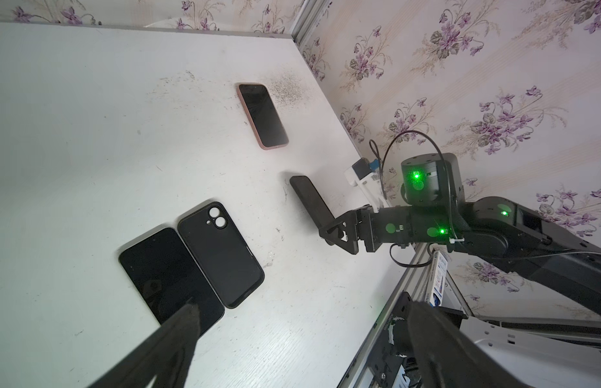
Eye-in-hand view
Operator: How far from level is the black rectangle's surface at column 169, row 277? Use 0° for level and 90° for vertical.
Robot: 2°
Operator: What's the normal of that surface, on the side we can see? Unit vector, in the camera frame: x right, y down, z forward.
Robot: x=0.53, y=-0.32, z=-0.79
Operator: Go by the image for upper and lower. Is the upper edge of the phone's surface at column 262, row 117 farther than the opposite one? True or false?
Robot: true
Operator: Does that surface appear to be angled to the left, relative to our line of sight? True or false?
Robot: false
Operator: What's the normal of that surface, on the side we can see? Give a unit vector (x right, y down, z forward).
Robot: x=0.51, y=-0.33, z=-0.79
